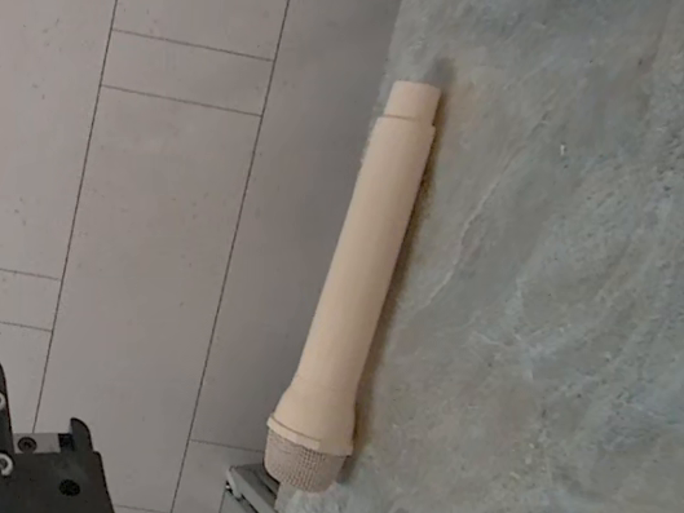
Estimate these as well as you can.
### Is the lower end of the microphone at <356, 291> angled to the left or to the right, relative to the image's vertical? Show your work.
Ends: lower <294, 491>; upper <421, 80>
Result: Left.

